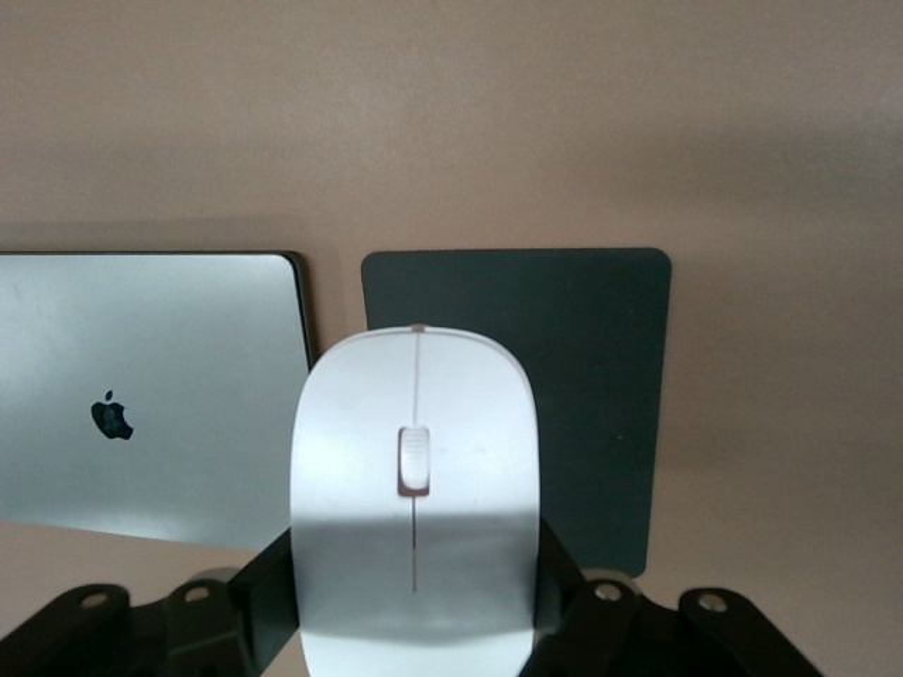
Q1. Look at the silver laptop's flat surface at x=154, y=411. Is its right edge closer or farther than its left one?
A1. Closer.

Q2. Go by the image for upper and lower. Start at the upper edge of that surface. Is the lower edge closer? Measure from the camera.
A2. No.

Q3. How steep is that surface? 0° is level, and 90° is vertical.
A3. 2°.

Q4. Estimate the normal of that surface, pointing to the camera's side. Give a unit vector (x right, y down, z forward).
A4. [-0.20, 0.34, -0.92]

